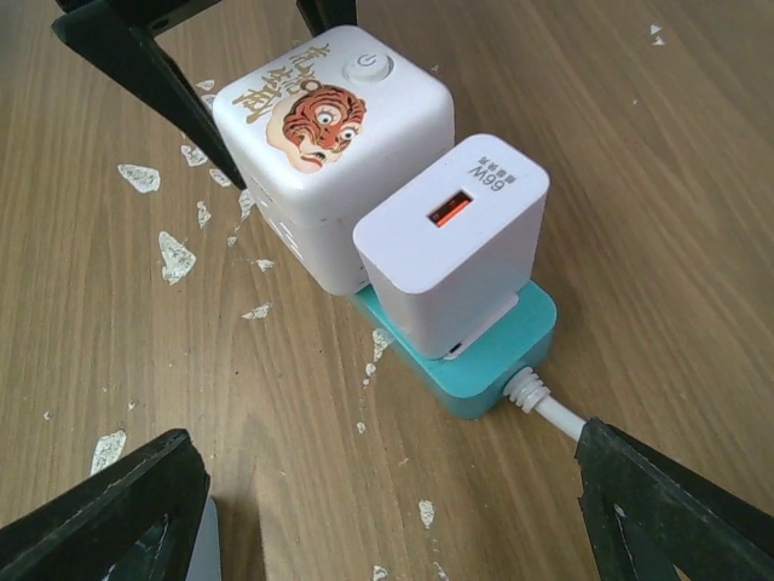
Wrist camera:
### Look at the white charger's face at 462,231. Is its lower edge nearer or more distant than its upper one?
nearer

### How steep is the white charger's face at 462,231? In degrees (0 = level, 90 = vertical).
1°

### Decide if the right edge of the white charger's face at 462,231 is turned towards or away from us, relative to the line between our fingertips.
towards us

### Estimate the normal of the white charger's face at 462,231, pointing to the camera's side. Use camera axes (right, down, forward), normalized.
x=-0.17, y=-0.43, z=-0.89

